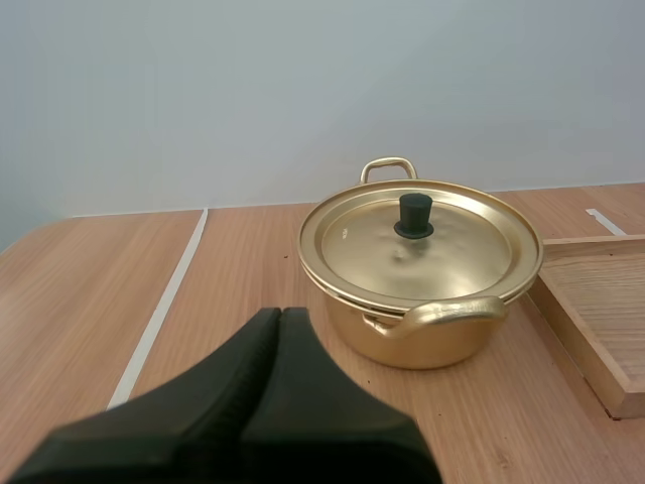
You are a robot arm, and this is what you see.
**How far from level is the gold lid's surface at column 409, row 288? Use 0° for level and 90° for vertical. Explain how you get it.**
Normal (right, down, forward): (-0.06, -0.83, -0.55)
Up: (-0.07, -0.84, -0.54)
Result: 1°

